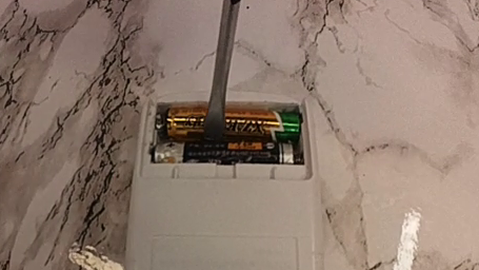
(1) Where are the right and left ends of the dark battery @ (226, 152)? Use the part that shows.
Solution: (301, 155) and (152, 152)
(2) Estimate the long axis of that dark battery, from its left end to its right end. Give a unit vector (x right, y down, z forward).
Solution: (1.00, 0.02, 0.00)
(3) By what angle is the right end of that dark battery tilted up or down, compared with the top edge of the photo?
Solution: 1 degree down
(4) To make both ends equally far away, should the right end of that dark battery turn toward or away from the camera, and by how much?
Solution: turn it 2 degrees away from the camera
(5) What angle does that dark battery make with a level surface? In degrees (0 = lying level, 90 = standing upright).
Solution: 1 degree
